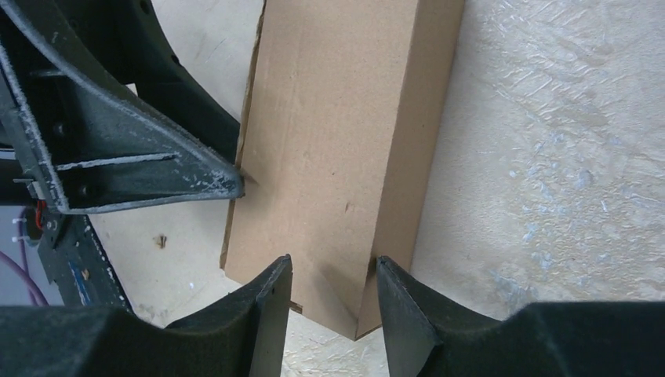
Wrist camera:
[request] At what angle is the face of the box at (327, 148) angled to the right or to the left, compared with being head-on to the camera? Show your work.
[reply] Normal (right, down, forward): [-0.54, -0.03, -0.84]
Result: Left by 34 degrees
